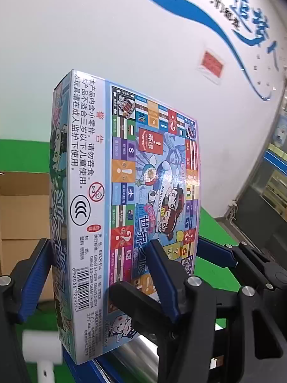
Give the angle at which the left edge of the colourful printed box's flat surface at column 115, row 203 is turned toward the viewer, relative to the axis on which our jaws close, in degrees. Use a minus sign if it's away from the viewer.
31
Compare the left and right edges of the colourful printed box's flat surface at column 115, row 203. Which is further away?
The right edge
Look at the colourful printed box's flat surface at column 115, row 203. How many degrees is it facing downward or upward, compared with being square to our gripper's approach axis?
Upward by 13 deg
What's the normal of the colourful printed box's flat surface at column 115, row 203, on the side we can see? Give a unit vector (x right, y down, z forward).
(0.71, 0.04, -0.70)
